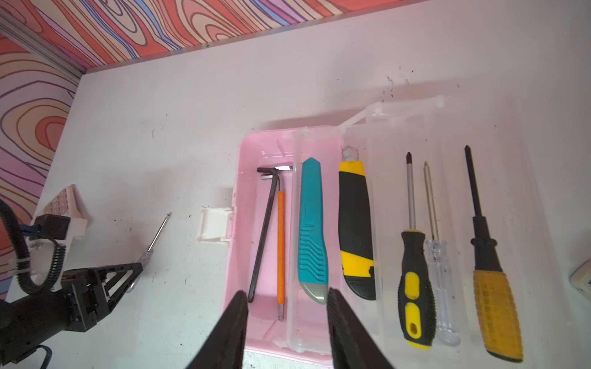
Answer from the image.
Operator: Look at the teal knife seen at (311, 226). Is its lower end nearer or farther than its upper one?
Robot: Nearer.
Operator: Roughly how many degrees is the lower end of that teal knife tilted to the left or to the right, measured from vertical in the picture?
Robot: Right by 1°.
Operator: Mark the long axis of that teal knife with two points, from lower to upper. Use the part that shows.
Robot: (312, 304) and (310, 157)
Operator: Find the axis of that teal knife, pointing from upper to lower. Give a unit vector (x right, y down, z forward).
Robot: x=-0.01, y=0.94, z=-0.33
